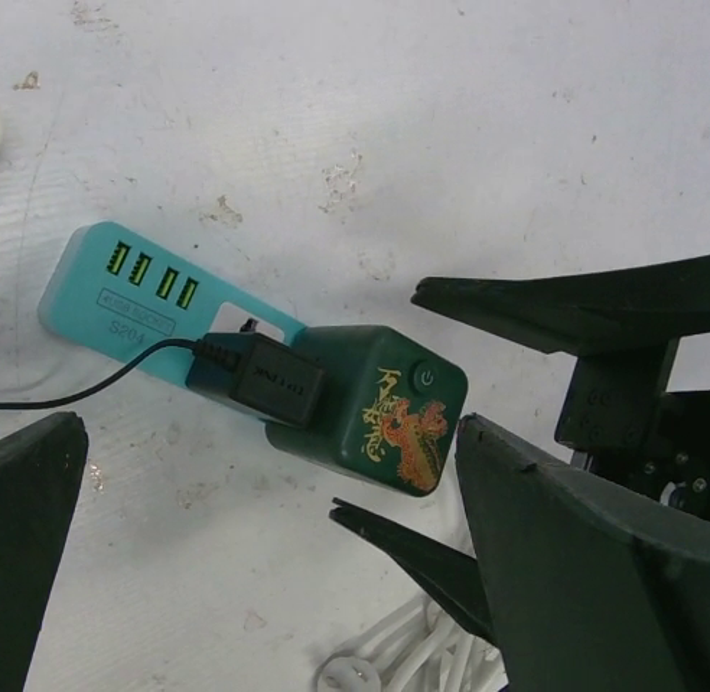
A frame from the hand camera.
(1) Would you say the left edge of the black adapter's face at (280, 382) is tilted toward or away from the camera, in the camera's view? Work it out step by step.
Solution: Normal (right, down, forward): (0.56, 0.02, -0.83)
Result: toward
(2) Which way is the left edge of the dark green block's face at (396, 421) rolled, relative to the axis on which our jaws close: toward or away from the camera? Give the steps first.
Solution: Normal (right, down, forward): (0.59, 0.01, -0.81)
Line between the fingertips: (1.00, 0.01, 0.09)
Result: toward
